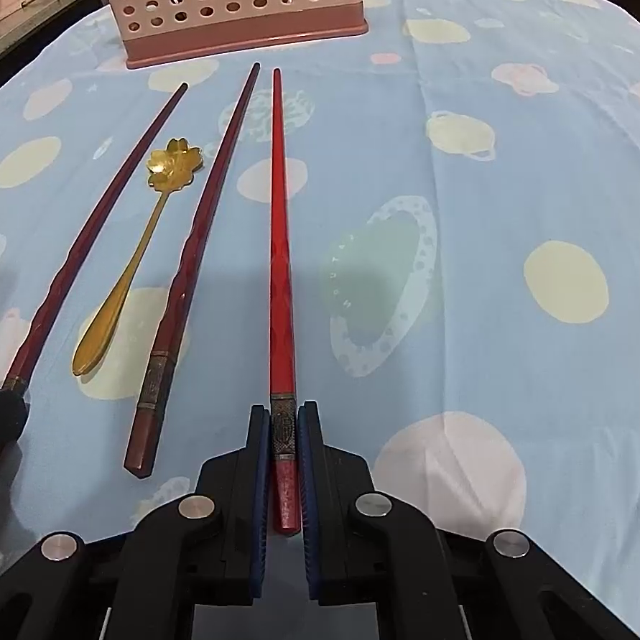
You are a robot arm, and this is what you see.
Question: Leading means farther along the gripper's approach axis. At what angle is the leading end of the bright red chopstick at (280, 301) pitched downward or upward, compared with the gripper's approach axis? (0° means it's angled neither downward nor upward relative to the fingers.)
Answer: 40 degrees up

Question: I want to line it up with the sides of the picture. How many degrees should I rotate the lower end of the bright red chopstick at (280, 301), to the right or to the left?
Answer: Turn it 1 degree left

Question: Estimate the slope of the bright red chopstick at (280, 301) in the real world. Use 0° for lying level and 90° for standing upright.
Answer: 2 degrees

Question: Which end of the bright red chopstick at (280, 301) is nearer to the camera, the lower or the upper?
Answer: Lower

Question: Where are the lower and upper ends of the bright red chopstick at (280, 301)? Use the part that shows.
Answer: (285, 534) and (276, 69)

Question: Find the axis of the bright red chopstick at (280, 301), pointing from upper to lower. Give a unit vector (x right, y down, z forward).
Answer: (0.07, 0.83, -0.56)

